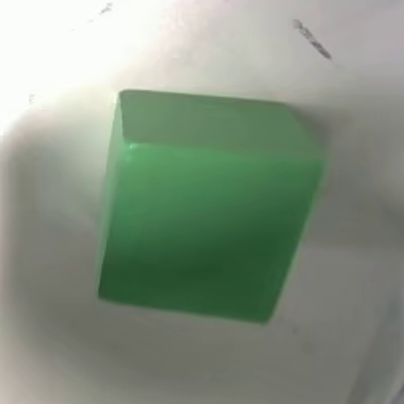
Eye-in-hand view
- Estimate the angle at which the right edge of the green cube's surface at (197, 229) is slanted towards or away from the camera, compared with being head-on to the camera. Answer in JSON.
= {"direction": "away", "degrees": 9}
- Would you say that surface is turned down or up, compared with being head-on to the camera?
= Down
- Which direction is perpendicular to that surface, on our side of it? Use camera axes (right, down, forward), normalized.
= x=0.15, y=0.35, z=-0.93
